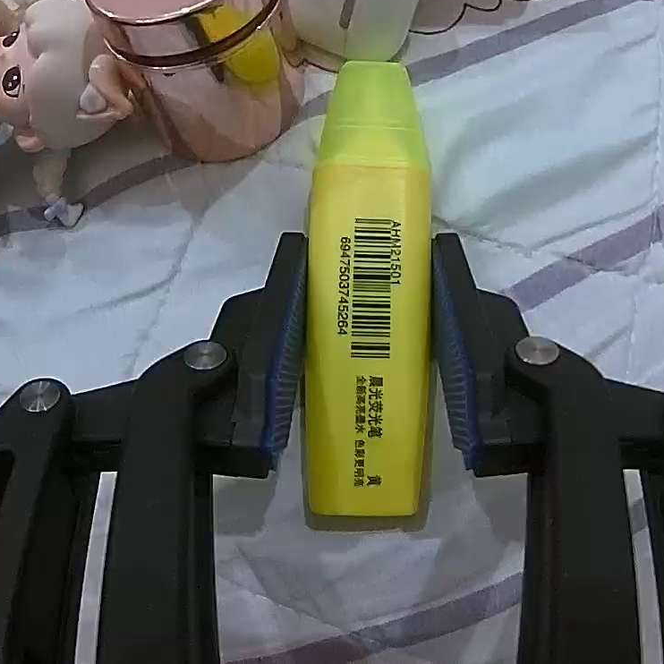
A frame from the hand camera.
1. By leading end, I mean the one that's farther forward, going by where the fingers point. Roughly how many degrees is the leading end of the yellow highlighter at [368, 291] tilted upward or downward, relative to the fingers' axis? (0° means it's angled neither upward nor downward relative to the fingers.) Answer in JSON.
{"direction": "up", "degrees": 48}
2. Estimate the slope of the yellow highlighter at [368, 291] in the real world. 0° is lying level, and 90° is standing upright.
7 degrees
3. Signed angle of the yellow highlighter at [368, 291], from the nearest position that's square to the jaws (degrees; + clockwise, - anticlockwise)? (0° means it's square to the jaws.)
3
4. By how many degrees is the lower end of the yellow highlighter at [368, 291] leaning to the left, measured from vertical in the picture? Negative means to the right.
2
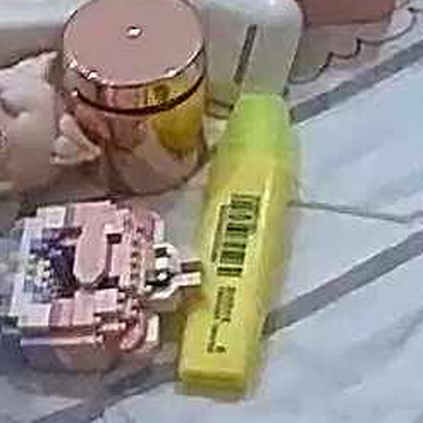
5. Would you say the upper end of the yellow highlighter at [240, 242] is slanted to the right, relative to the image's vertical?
yes
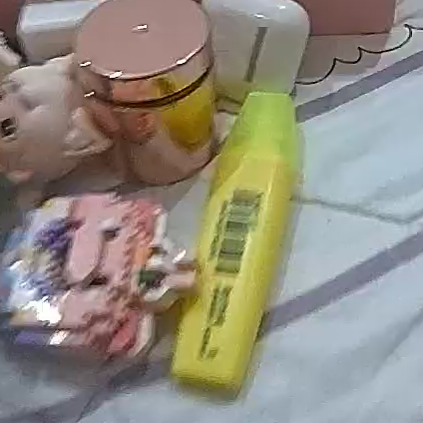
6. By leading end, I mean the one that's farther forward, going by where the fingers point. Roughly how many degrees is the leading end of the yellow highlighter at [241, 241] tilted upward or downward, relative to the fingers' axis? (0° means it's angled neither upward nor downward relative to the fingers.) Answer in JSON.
{"direction": "up", "degrees": 40}
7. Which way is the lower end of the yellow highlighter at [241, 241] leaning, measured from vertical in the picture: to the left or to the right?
left
